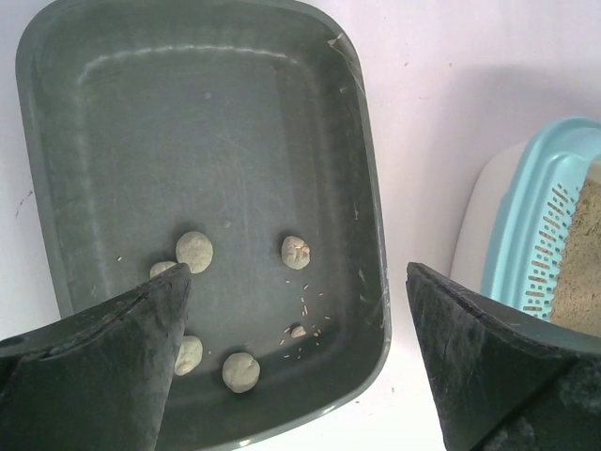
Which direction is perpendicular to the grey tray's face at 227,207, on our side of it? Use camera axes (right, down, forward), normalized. x=0.34, y=0.04, z=-0.94
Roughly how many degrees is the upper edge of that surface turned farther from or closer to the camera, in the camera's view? 0°
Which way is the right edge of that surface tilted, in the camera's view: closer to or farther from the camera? Farther
